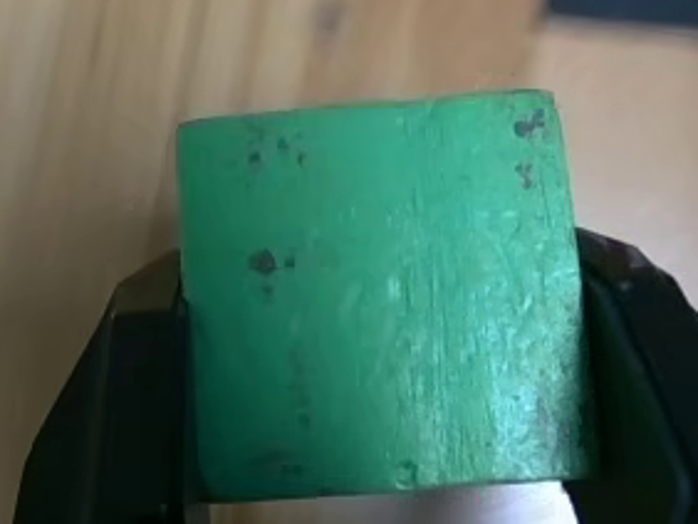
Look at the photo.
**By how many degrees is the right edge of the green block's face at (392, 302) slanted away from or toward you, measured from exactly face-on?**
Away from me by 4°.

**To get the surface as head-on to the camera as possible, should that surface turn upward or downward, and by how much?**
Turn it downward by 4°.

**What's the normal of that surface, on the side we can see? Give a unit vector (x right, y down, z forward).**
[0.02, -0.11, -0.99]

